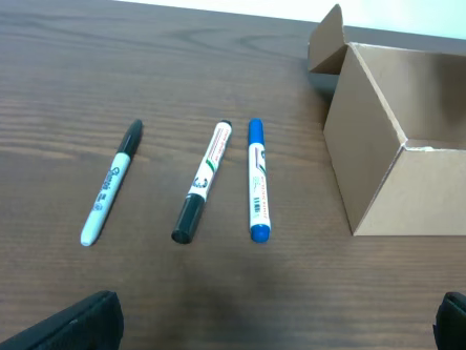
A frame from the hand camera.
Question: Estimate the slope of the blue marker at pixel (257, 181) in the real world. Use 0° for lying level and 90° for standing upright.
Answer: 0 degrees.

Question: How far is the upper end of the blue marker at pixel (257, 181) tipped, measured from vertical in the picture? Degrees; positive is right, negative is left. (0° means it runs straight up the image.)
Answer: -2

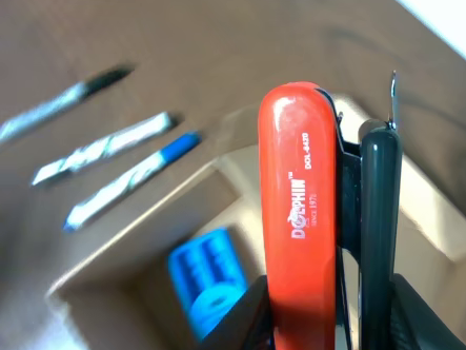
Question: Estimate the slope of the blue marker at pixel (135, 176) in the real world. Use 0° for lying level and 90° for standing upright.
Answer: 1 degree.

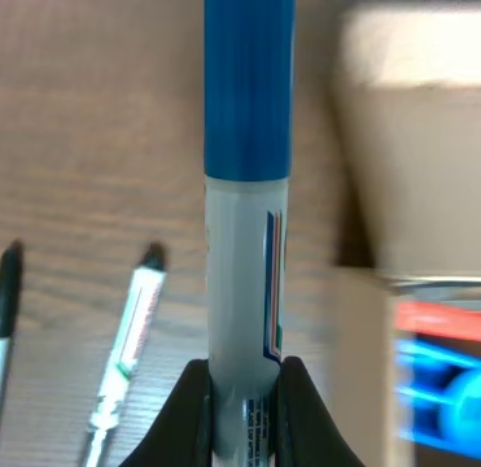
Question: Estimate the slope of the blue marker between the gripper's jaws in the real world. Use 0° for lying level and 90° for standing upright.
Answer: 12 degrees.

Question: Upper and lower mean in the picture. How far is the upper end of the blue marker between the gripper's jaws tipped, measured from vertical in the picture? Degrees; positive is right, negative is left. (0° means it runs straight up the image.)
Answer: 2

